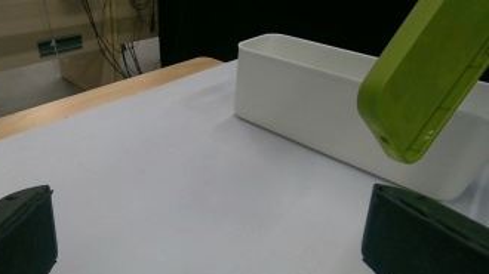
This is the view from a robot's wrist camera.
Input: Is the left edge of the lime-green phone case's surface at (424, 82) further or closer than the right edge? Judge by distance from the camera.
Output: closer
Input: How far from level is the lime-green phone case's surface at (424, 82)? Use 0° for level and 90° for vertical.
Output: 73 deg
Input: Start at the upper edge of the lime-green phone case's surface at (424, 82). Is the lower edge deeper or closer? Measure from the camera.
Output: deeper
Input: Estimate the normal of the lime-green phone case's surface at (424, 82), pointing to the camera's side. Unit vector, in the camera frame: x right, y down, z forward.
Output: x=0.57, y=0.22, z=-0.79
